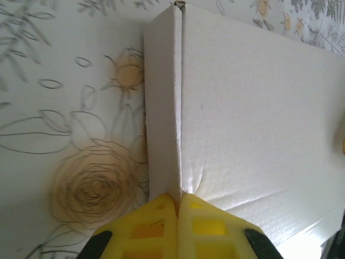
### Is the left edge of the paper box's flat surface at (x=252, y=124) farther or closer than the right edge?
closer

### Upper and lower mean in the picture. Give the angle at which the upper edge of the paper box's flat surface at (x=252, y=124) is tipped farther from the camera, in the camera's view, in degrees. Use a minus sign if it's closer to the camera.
-8

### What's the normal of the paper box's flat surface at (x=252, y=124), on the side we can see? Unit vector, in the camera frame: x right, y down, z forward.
x=0.58, y=0.10, z=-0.81

